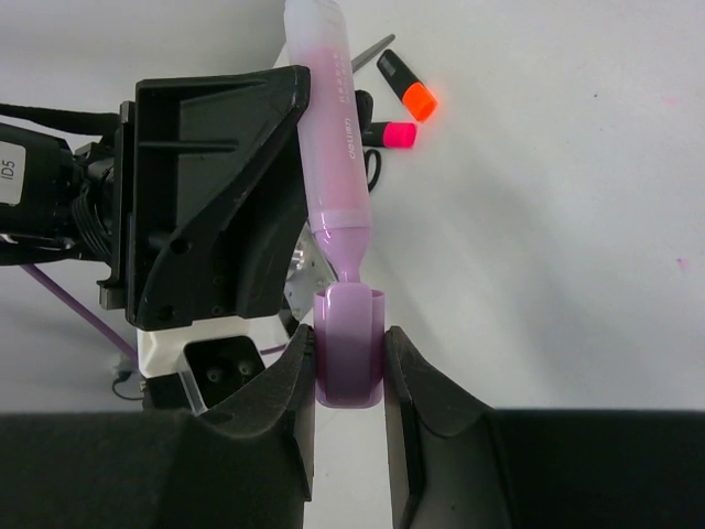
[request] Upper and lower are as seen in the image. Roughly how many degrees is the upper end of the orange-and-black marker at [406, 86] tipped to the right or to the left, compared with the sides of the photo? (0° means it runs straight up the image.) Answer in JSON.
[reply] {"direction": "left", "degrees": 39}
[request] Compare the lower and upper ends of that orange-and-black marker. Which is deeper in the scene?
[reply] The upper end.
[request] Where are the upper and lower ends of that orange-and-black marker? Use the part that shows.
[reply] [381, 54] and [430, 116]
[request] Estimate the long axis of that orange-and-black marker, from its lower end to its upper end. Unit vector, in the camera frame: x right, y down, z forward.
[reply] [-0.38, -0.77, 0.51]
